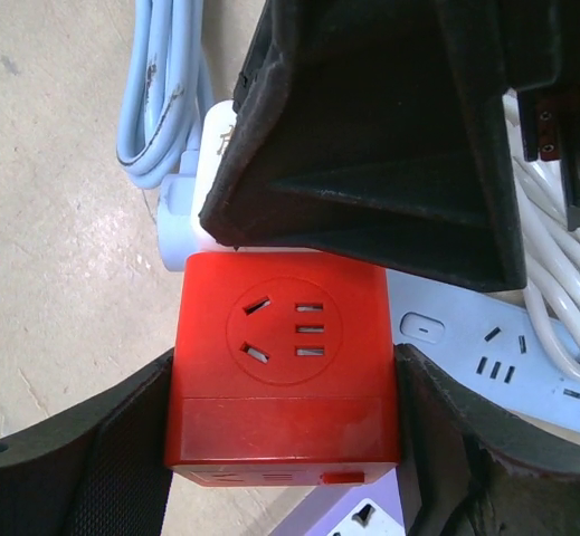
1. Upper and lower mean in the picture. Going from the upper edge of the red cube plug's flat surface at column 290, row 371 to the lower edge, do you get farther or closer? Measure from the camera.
closer
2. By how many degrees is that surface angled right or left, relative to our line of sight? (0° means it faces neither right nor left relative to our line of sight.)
left by 2°
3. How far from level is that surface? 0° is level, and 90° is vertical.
31°
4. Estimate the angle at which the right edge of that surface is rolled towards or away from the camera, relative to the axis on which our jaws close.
away from the camera by 1°
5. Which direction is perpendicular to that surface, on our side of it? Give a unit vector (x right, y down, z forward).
x=-0.03, y=-0.42, z=-0.91
